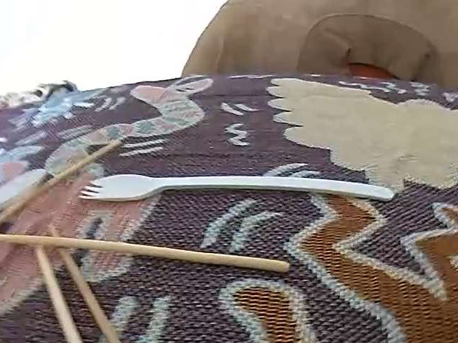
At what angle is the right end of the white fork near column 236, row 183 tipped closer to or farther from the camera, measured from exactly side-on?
15 deg closer to the camera
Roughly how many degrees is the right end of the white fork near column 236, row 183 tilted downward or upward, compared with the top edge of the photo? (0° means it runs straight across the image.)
0 deg
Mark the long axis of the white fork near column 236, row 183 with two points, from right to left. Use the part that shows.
column 394, row 192 and column 78, row 189
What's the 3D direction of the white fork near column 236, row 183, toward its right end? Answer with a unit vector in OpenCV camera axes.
(0.97, -0.01, -0.24)
